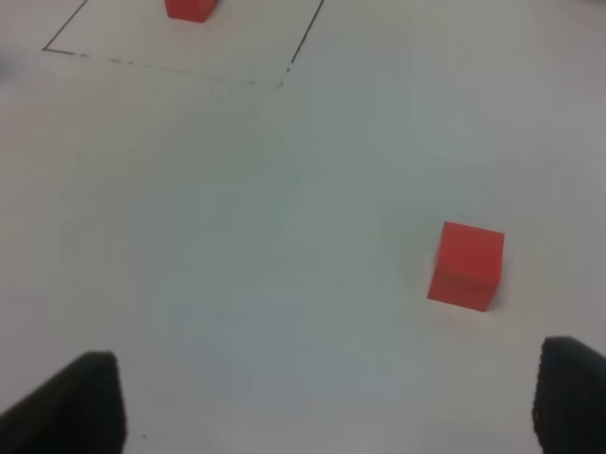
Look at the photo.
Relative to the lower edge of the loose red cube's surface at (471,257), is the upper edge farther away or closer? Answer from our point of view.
Farther away
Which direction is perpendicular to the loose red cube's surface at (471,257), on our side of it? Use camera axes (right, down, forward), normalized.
x=0.00, y=-0.59, z=-0.81
